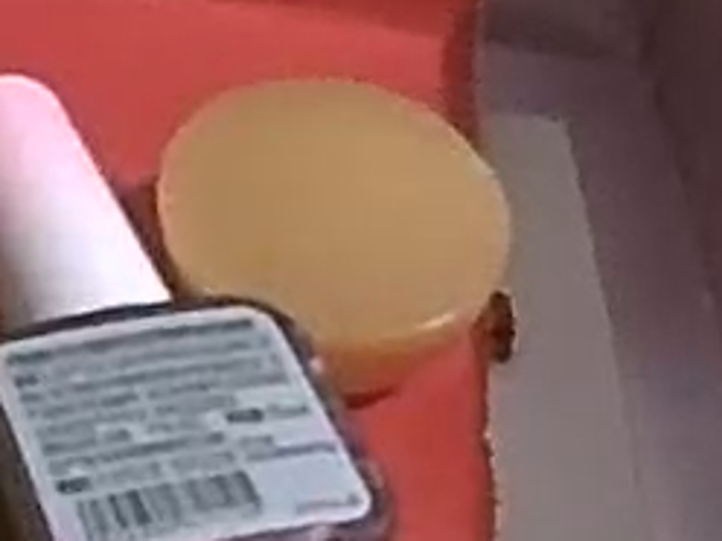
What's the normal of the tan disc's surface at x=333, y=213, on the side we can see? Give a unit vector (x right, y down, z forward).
x=0.10, y=-0.65, z=-0.75
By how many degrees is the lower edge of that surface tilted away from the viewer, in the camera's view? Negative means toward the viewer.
-43
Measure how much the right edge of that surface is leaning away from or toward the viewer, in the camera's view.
7 degrees away from the viewer
